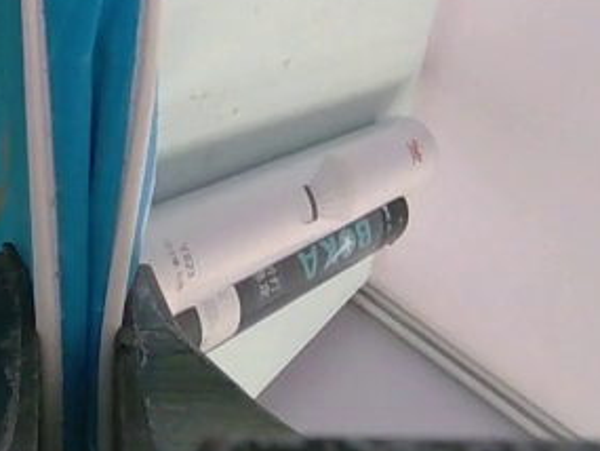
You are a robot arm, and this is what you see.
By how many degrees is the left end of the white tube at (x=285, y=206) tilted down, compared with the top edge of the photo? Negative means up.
23
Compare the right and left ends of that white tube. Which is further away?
right
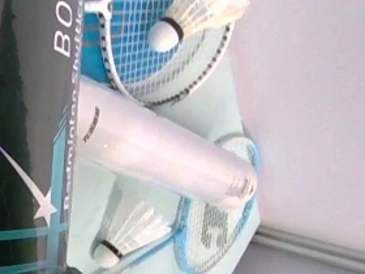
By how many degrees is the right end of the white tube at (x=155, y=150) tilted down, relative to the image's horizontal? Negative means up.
24
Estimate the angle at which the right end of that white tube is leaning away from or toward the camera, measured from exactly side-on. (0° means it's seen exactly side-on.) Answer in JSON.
{"direction": "away", "degrees": 64}
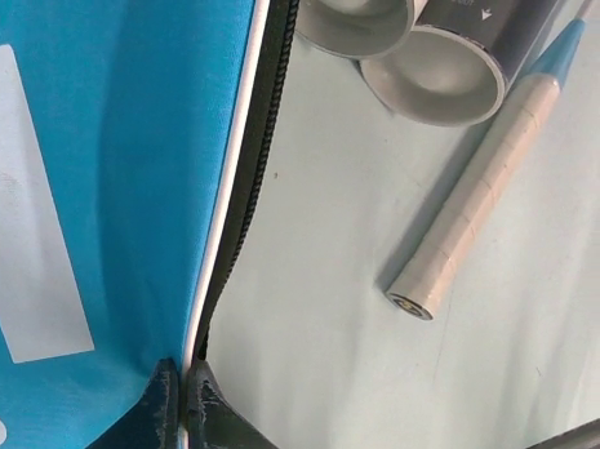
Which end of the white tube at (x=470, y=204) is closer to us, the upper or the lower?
lower
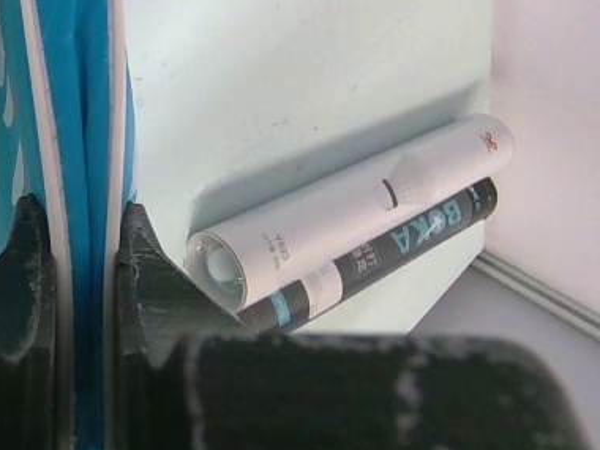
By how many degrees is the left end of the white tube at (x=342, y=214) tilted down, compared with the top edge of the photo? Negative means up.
27
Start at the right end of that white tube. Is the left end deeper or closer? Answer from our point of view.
closer
